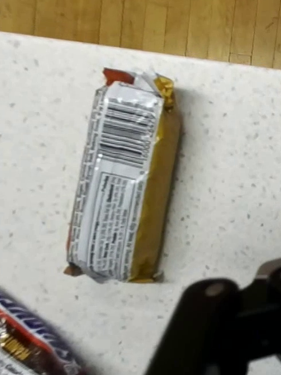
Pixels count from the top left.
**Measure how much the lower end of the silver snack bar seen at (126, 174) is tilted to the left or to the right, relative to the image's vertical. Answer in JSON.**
{"direction": "left", "degrees": 8}

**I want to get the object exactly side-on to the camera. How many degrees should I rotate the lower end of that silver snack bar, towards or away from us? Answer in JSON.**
{"turn": "towards", "degrees": 10}

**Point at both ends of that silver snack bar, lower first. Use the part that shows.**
(111, 282) and (140, 67)

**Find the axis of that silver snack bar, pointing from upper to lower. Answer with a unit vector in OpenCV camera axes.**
(-0.12, 0.98, 0.19)

